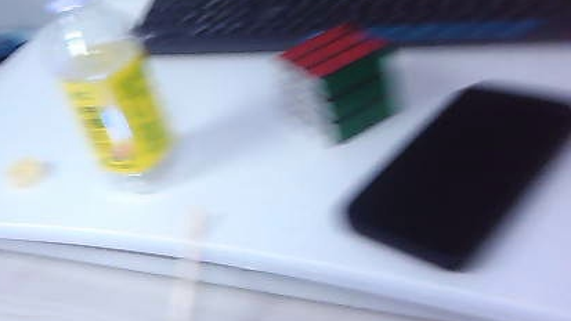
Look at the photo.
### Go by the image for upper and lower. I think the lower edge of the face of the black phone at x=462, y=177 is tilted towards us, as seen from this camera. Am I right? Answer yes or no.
yes

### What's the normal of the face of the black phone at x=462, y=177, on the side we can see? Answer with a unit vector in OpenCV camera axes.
[-0.21, -0.78, -0.58]

